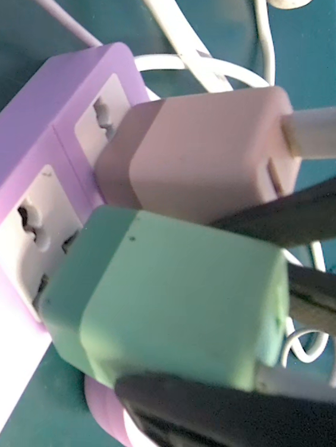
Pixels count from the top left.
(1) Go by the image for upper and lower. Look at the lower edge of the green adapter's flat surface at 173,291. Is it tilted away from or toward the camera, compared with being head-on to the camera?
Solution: Toward
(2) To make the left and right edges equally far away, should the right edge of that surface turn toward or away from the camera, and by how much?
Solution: Turn it 2° away from the camera
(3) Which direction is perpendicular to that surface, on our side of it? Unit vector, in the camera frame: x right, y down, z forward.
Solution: x=-0.04, y=-0.57, z=-0.82
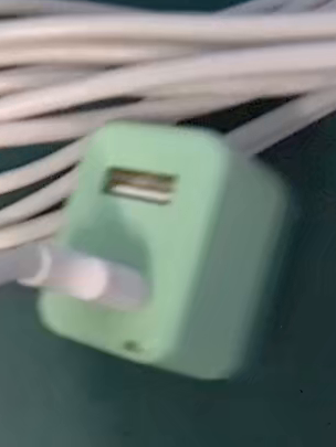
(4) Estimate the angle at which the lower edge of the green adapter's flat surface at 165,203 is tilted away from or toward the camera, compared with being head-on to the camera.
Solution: 13° toward
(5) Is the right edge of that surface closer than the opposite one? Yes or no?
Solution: Yes
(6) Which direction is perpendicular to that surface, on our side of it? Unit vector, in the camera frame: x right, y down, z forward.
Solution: x=-0.16, y=-0.21, z=-0.96
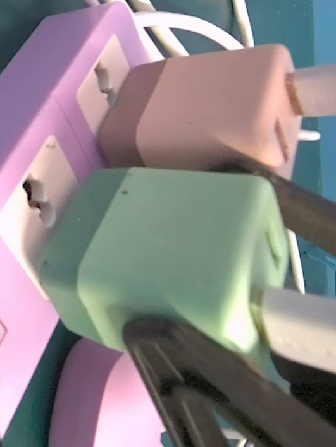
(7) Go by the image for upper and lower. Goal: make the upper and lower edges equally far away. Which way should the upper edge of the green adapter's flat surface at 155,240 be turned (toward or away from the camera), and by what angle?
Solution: Turn it 40° toward the camera
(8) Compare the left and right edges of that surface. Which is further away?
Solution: Left
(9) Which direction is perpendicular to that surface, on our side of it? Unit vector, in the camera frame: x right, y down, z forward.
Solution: x=-0.19, y=-0.65, z=-0.73
